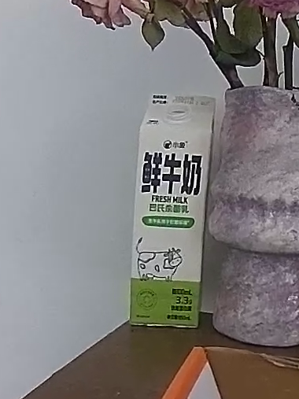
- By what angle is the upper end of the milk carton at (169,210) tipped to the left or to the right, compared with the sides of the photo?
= 5 degrees right
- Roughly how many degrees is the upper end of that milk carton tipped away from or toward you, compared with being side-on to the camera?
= 6 degrees toward
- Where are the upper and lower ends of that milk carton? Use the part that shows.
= (181,95) and (162,326)
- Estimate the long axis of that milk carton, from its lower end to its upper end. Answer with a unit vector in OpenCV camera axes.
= x=0.07, y=-0.99, z=-0.08
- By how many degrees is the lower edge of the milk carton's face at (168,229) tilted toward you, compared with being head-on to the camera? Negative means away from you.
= -7
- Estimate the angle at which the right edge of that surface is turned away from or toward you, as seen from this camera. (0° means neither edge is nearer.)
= 7 degrees toward
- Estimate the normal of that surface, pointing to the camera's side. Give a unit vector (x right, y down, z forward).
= x=-0.15, y=0.07, z=-0.99
